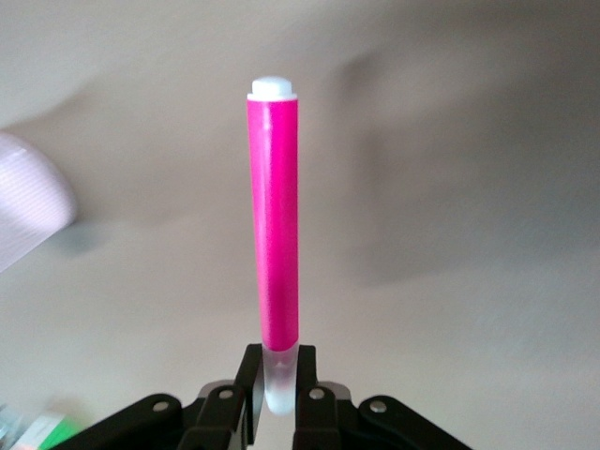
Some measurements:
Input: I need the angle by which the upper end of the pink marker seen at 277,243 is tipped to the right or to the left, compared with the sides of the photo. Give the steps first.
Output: Ends: upper 273,77; lower 281,414
Result: to the left by 1 degree
